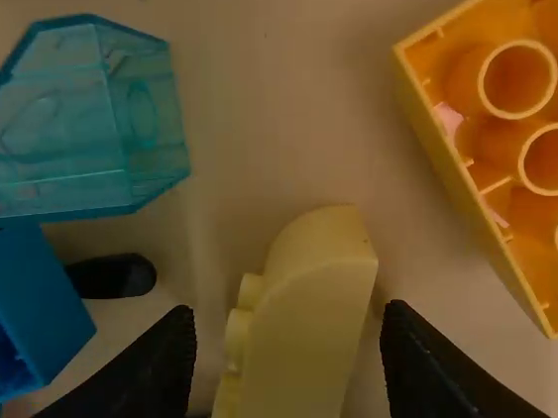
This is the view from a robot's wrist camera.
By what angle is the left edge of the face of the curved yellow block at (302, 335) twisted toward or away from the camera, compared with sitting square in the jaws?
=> Away by 3°
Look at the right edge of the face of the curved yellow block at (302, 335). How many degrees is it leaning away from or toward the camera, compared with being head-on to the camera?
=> Toward by 1°
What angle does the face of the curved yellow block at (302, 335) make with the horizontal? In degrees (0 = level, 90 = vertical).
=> 3°
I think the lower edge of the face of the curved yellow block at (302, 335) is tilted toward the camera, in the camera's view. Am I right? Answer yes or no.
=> No
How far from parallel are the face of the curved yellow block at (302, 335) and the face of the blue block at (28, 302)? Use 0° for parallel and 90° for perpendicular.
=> 89°
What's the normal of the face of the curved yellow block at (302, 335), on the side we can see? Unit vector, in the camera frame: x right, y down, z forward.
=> (-0.07, 0.34, -0.94)
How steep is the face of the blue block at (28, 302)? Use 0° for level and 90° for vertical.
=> 89°
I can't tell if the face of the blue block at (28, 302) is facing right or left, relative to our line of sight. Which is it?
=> Right
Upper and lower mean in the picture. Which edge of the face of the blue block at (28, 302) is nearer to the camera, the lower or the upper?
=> Lower
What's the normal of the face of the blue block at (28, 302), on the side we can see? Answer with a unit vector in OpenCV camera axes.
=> (0.96, -0.21, -0.17)
